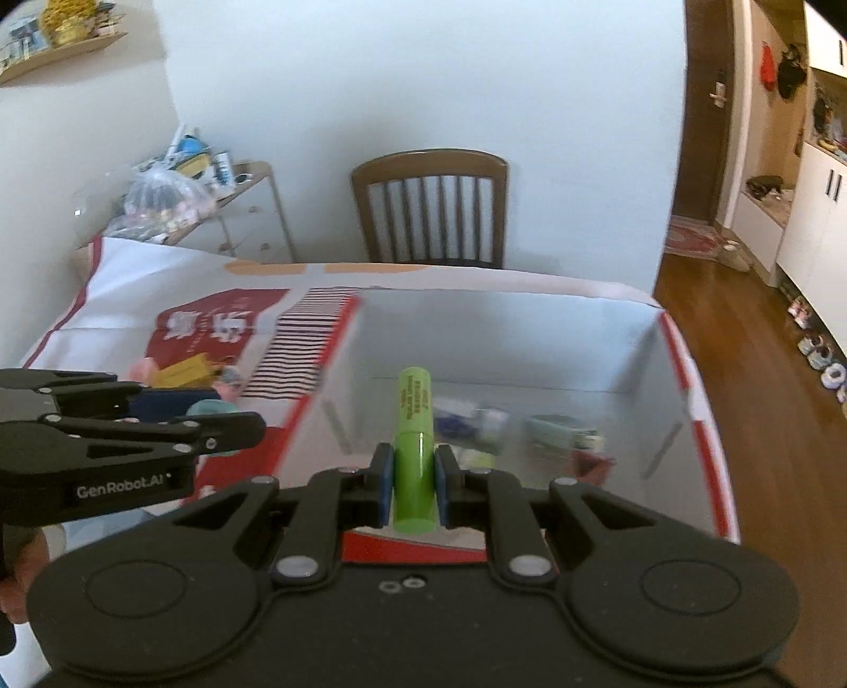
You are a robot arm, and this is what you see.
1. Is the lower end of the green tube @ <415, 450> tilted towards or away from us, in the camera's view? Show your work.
Ends: lower <413, 532>; upper <416, 367>
Axis, upper to lower (right, down, forward): x=0.00, y=0.61, z=-0.79
Result: Towards
